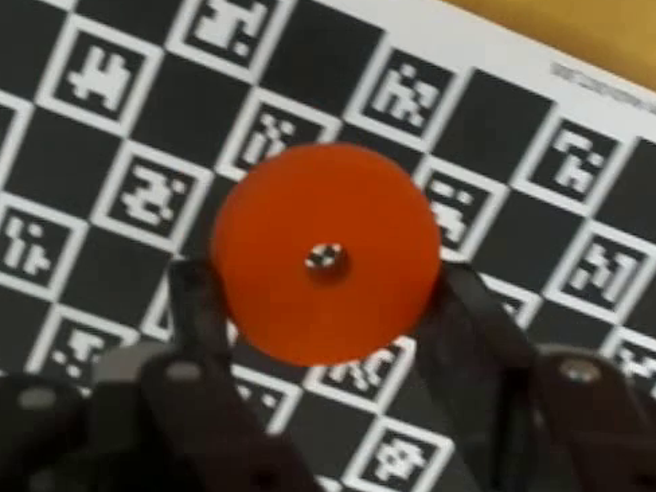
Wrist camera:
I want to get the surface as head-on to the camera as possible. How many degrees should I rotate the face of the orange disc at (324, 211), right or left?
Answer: Turn it 8 degrees left
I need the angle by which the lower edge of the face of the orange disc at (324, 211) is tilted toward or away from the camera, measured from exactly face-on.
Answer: 10 degrees away from the camera
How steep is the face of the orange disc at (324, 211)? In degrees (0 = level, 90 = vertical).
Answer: 11 degrees
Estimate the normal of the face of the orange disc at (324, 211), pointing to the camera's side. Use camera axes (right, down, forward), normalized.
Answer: (0.15, 0.21, -0.97)
